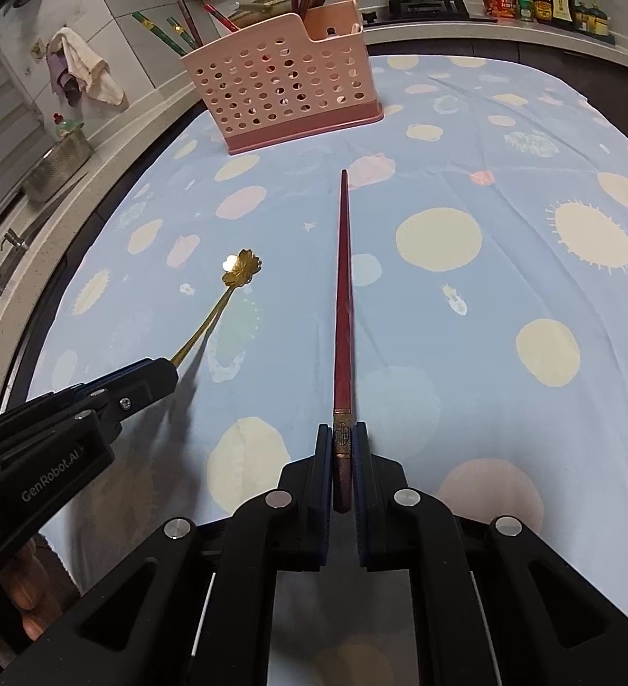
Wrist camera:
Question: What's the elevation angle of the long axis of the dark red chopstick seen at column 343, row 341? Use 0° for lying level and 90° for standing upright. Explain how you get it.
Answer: Ends: lower column 342, row 512; upper column 344, row 170
Axis, upper to lower (right, down, forward): [-0.06, 0.83, -0.56]
Up: [-0.31, -0.48, -0.82]
Result: 4 degrees

